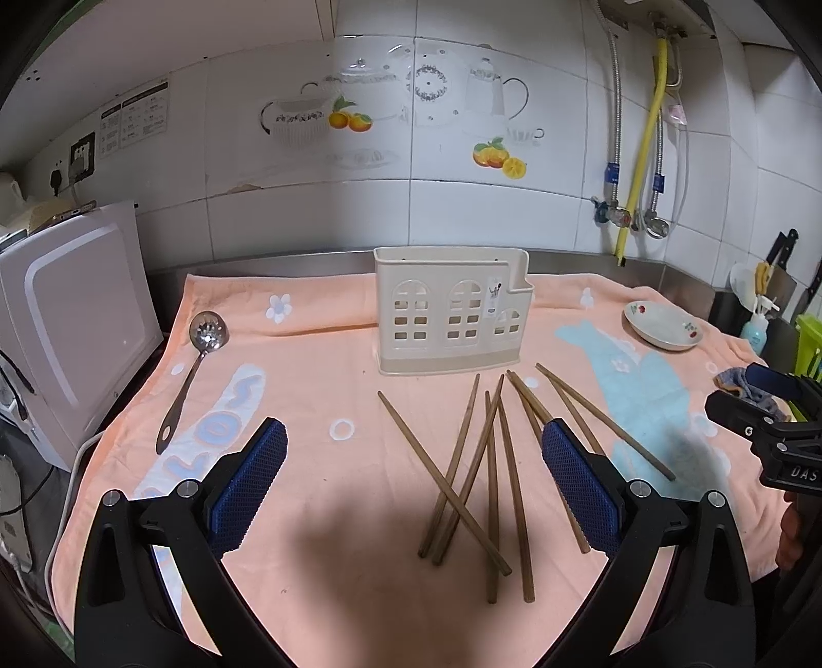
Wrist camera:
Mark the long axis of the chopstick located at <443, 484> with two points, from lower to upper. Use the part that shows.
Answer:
<510, 573> and <379, 390>
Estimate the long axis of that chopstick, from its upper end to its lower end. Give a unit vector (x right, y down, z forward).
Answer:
[0.44, 0.44, -0.78]
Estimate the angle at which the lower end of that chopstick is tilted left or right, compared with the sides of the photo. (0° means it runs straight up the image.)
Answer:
right by 36°
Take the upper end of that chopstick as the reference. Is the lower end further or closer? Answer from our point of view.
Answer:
closer
